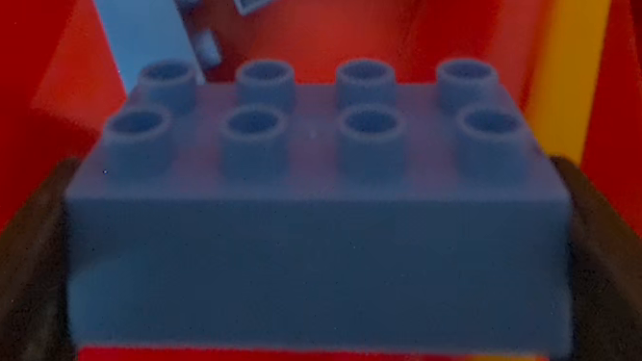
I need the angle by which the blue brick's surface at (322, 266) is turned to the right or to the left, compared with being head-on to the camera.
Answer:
To the right by 1°.
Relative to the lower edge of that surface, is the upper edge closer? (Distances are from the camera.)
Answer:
Yes.
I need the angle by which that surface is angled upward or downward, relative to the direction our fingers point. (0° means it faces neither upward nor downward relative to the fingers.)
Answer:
Upward by 21°.
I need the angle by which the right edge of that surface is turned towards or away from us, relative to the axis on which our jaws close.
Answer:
Towards us by 2°.
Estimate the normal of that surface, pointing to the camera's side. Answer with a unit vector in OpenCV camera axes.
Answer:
(0.01, 0.54, -0.84)
